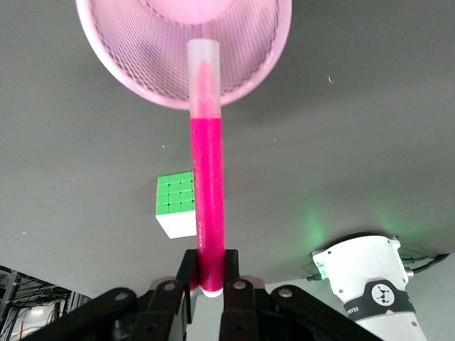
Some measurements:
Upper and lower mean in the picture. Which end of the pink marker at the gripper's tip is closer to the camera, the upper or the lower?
the upper end
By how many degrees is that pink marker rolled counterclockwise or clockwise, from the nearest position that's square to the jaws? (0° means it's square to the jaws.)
counterclockwise by 1 degree
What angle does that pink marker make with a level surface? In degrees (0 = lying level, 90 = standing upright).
38 degrees
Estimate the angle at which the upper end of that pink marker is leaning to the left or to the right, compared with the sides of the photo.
to the left by 3 degrees
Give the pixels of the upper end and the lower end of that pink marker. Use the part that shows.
(202,39) and (214,296)
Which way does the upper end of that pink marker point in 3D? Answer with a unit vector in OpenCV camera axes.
[-0.03, -0.98, -0.22]
